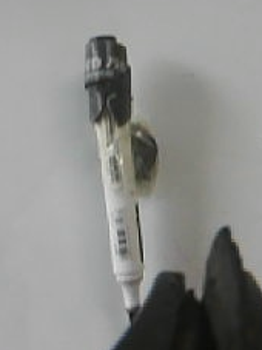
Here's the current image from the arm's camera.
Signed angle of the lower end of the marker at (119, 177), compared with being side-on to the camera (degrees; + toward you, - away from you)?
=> -3
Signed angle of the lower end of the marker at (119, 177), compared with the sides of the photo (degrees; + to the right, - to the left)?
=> 6
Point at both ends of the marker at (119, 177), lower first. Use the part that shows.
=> (134, 319) and (104, 36)
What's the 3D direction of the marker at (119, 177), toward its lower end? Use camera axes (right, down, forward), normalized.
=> [0.11, 0.99, 0.05]
